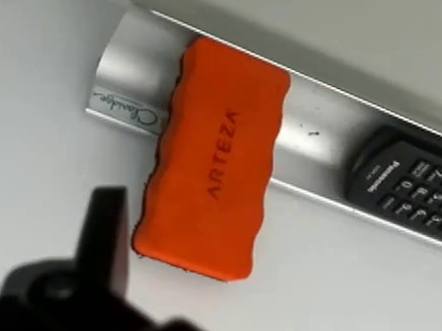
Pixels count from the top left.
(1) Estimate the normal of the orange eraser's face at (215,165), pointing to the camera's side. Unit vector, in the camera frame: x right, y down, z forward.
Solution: [0.40, -0.22, -0.89]
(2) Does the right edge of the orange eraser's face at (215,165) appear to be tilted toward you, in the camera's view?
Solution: no
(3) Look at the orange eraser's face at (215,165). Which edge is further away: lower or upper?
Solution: the upper edge
